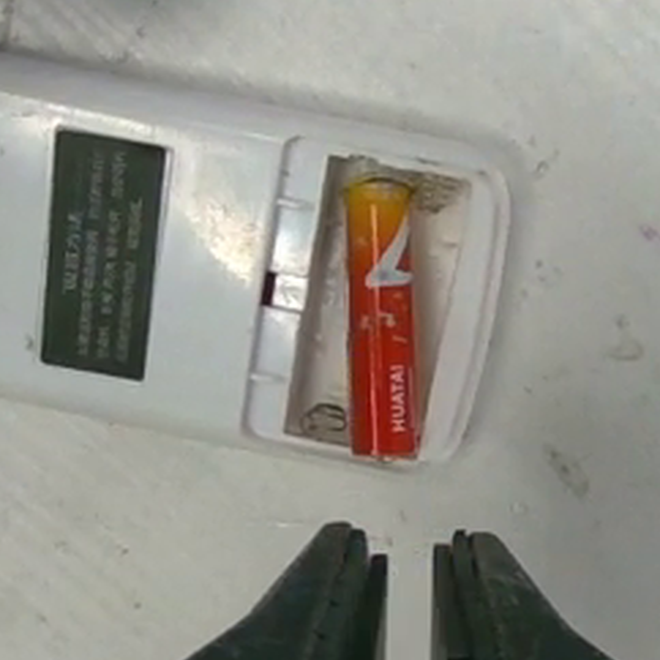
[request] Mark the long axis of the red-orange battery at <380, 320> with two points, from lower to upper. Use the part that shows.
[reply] <383, 460> and <377, 178>
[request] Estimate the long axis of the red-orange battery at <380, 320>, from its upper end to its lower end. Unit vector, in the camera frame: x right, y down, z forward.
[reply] (0.03, 1.00, 0.07)
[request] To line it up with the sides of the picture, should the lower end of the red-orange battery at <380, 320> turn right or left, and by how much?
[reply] Turn it 1° left.
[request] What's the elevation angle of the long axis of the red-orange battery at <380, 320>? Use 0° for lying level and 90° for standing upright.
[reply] 8°.
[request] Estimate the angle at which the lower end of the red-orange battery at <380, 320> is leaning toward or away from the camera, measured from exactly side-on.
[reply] 4° away.
